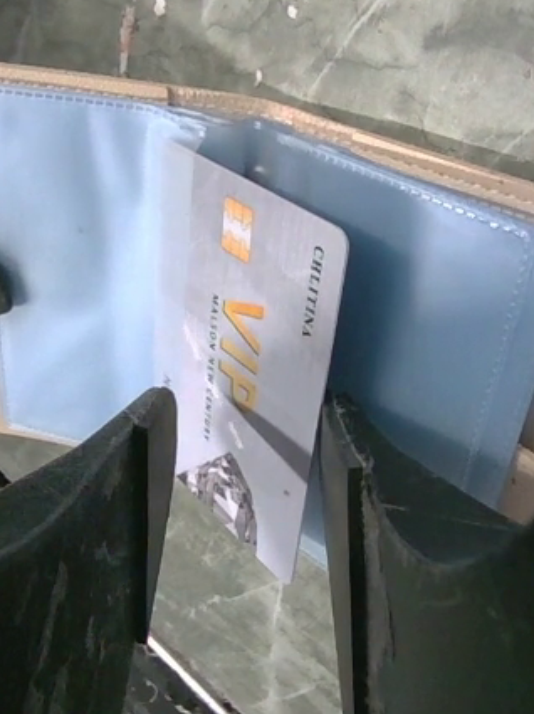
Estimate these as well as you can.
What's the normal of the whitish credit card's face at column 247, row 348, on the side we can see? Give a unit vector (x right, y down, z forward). (-0.67, 0.36, -0.65)
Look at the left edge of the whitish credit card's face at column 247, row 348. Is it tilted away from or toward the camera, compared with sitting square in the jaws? Away.
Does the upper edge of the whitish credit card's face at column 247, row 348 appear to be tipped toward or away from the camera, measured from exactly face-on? Toward.
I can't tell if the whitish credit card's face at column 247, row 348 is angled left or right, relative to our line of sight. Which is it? Left.
